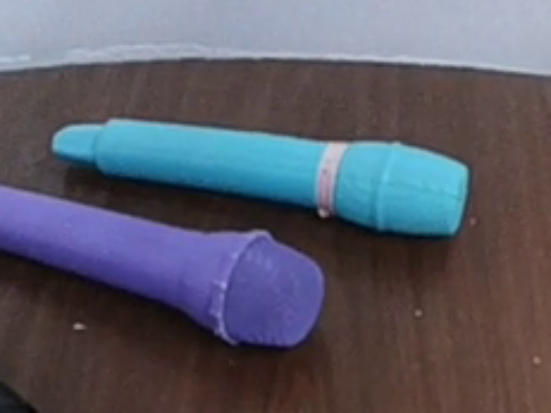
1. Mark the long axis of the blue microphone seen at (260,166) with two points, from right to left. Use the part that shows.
(465,204) and (53,139)
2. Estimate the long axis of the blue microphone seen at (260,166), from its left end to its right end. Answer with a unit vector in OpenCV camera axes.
[0.91, 0.18, -0.36]
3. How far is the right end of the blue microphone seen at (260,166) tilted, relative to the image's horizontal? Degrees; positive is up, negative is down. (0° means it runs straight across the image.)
-9
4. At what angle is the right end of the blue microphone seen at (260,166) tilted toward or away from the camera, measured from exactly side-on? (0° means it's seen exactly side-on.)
Toward the camera by 25 degrees
